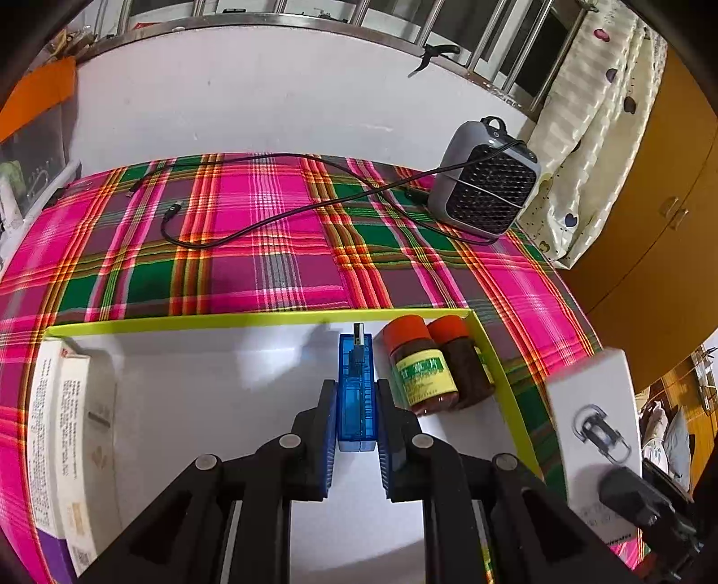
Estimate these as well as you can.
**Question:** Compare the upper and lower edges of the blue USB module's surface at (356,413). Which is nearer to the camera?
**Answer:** Lower.

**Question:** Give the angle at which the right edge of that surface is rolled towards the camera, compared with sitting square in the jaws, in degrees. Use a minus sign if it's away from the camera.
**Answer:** 6

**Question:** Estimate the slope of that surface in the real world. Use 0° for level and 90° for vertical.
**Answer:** 21°.

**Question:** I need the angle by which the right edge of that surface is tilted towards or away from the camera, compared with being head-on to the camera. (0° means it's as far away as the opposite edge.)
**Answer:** Towards by 5°.

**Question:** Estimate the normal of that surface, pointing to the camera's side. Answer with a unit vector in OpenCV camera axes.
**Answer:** [-0.07, -0.70, -0.71]

